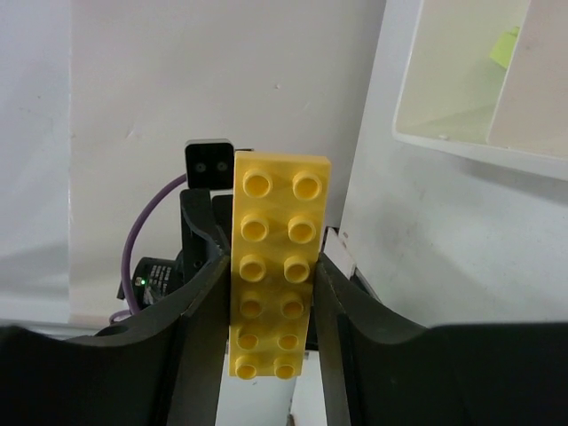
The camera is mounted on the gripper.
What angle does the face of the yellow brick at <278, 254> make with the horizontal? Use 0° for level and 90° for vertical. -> 86°
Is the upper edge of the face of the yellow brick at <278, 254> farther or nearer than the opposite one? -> Nearer
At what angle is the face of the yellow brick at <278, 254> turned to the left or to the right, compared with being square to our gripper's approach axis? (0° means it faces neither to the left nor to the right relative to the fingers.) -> To the right by 2°
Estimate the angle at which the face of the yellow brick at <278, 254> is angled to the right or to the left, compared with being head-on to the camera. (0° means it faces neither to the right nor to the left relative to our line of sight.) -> 0°
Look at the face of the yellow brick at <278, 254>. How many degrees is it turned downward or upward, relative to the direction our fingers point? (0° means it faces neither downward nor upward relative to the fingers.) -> Upward by 30°
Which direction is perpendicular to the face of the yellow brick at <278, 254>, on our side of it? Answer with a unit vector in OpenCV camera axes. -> [0.02, 0.34, -0.94]
